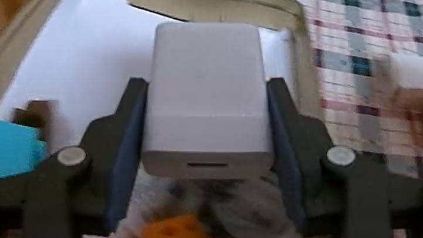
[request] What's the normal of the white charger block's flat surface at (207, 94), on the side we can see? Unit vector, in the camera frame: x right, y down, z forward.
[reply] (0.02, -0.42, -0.91)
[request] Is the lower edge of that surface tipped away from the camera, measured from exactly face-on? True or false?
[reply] false
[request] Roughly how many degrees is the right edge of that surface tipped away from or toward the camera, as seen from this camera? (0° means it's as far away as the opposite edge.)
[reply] 1° away
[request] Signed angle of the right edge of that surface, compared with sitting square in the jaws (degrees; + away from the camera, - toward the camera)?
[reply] -1
